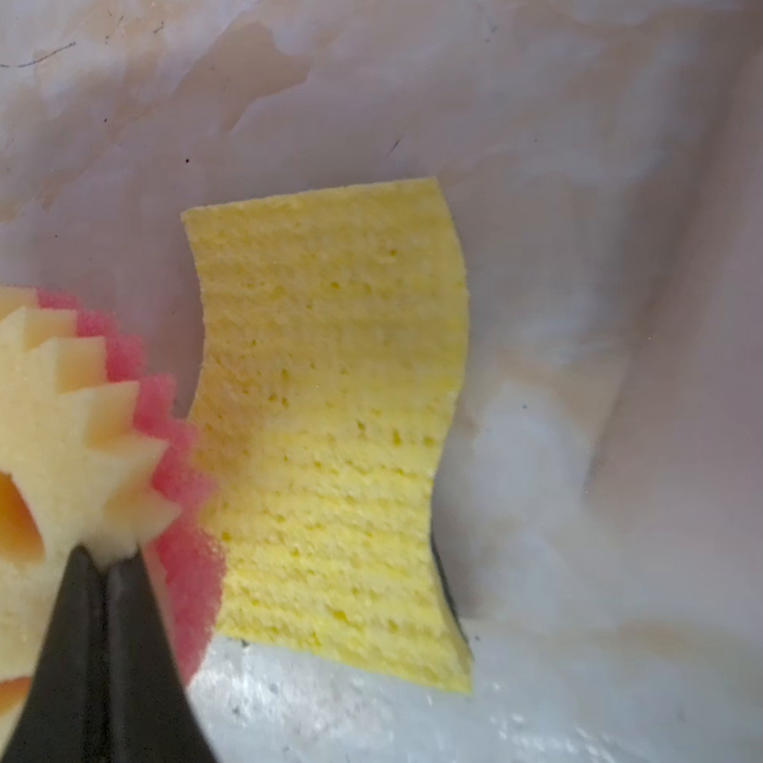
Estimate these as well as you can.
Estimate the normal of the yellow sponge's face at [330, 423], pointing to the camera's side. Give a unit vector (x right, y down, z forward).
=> (-0.03, 0.14, -0.99)
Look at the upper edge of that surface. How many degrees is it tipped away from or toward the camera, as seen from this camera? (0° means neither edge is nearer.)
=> toward the camera by 12°
